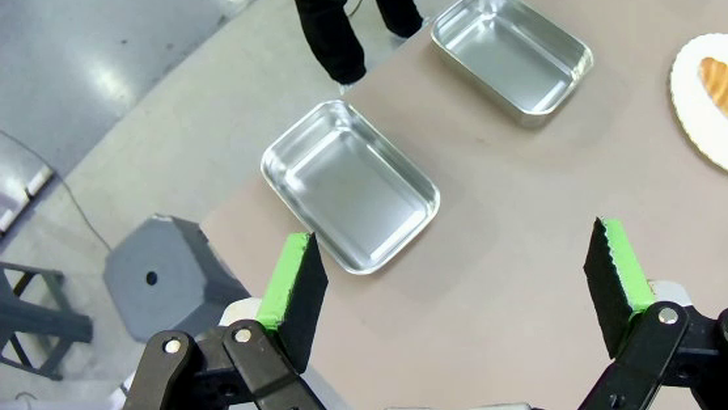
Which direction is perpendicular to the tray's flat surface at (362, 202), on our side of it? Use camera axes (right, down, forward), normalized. (-0.14, -0.26, -0.95)
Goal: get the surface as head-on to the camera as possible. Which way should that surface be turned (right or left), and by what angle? turn it 9 deg right
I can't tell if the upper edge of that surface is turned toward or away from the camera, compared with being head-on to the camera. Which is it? away
